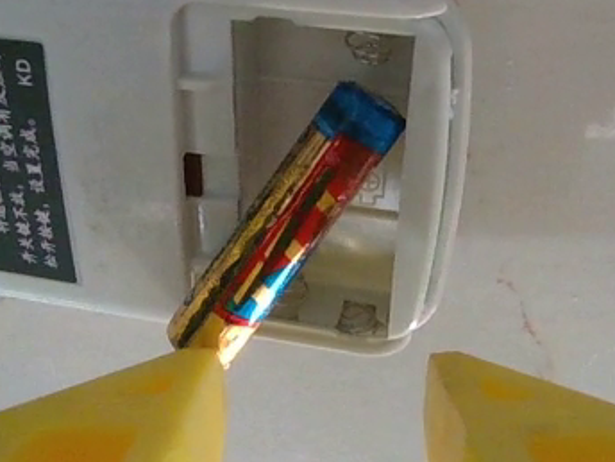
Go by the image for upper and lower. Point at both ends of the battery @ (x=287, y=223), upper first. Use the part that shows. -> (x=377, y=95) and (x=192, y=358)
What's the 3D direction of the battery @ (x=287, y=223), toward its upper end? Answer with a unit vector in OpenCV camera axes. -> x=0.56, y=-0.78, z=-0.27
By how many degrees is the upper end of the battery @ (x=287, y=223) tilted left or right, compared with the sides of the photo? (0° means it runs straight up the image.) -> Right by 35°
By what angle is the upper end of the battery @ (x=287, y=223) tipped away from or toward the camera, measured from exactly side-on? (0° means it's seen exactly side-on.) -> Toward by 17°
